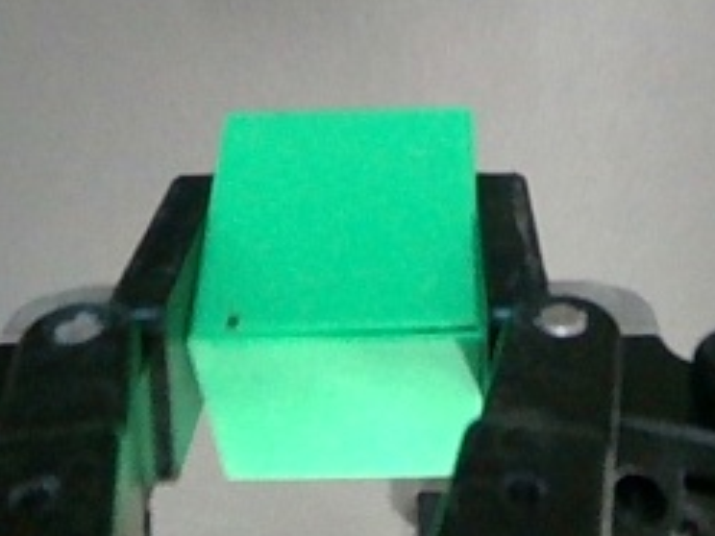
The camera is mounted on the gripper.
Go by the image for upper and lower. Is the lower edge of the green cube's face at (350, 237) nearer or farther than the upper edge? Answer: Nearer
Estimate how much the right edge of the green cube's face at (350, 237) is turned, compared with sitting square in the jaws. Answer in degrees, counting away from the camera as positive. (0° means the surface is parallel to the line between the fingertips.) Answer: -1
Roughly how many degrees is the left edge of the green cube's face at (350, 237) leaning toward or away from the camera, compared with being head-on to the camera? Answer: 6 degrees away from the camera
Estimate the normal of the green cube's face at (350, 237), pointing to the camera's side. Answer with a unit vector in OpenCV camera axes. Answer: [-0.07, -0.59, -0.80]
